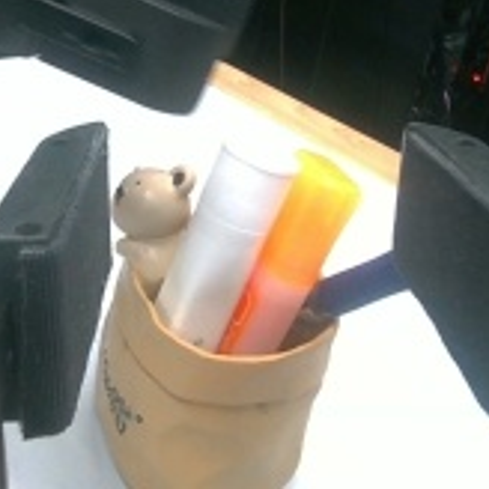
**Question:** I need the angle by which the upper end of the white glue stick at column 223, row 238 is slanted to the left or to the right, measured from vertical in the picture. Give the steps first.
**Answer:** Ends: upper column 264, row 140; lower column 181, row 338
Result: 23° right

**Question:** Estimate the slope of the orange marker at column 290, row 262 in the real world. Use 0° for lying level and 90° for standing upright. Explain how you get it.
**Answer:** Ends: lower column 241, row 363; upper column 338, row 163
Axis, upper to lower (right, down, forward): (-0.39, 0.83, 0.40)
Up: (0.19, -0.81, -0.55)
Result: 75°

